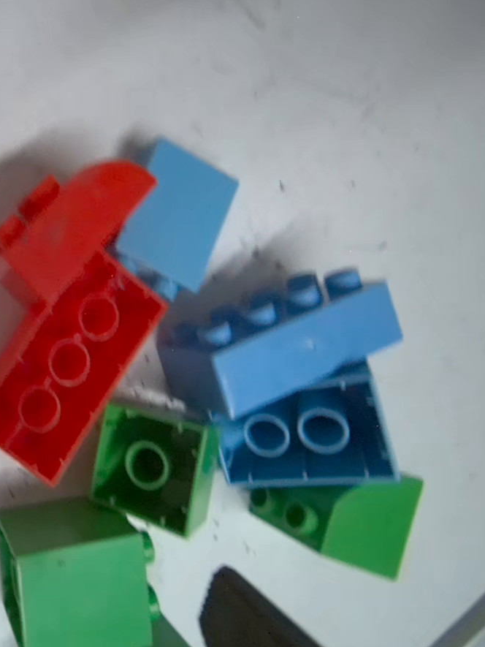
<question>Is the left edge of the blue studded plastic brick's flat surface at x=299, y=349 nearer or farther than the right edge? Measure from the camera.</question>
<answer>nearer</answer>
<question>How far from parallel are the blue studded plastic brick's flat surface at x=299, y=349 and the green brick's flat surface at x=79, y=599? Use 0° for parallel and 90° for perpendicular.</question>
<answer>1°</answer>
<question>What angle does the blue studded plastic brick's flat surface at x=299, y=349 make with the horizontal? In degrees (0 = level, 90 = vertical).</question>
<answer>1°</answer>
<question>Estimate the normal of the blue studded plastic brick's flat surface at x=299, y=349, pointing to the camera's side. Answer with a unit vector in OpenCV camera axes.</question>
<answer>(0.60, 0.01, -0.80)</answer>
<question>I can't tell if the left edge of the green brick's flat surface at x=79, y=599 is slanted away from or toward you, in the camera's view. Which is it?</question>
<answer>toward</answer>
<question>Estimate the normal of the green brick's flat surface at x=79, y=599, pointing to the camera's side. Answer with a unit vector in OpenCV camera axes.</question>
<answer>(0.59, 0.02, -0.81)</answer>
